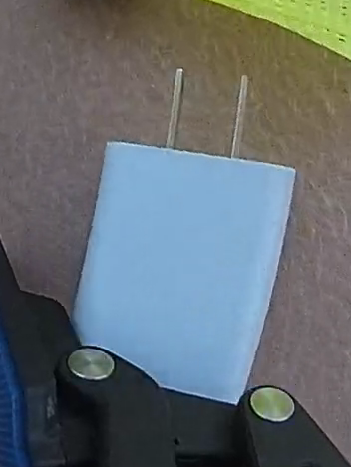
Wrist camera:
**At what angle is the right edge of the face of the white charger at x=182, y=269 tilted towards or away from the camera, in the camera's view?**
towards by 3°

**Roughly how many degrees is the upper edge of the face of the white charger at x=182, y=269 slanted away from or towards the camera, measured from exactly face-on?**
towards by 4°

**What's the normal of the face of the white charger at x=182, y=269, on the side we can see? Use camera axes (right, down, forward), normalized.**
x=-0.07, y=0.01, z=-1.00

